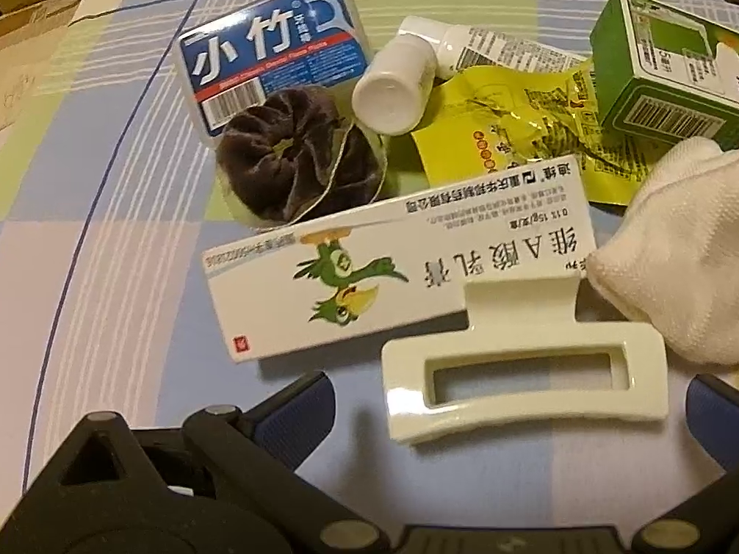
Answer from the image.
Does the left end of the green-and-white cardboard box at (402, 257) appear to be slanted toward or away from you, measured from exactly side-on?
Away.
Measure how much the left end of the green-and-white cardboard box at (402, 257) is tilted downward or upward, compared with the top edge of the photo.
18° down.
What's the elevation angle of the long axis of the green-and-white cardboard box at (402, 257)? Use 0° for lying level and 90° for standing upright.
6°.
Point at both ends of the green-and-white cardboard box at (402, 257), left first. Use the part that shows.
(217, 319) and (588, 198)
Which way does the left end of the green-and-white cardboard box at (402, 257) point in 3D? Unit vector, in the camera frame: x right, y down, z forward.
x=-0.93, y=0.30, z=0.20
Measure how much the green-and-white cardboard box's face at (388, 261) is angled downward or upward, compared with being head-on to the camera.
5° down.
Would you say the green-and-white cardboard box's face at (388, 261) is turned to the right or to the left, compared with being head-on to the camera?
Left.
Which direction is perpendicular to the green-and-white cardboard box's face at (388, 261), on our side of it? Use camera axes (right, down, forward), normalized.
x=-0.18, y=0.11, z=-0.98
